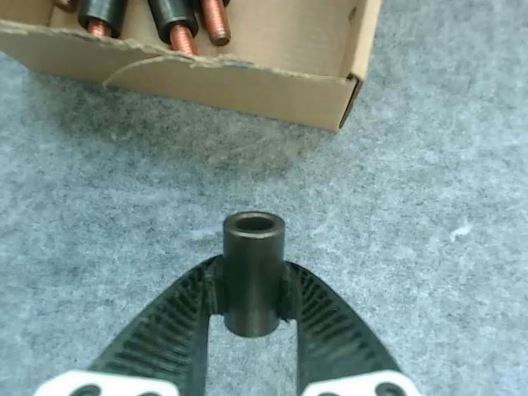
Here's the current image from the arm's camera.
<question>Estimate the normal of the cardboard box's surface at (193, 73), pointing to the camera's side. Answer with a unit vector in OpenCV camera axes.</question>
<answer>x=-0.21, y=0.97, z=-0.08</answer>
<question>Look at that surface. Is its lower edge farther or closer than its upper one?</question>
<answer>farther</answer>
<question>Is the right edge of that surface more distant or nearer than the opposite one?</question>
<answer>nearer</answer>
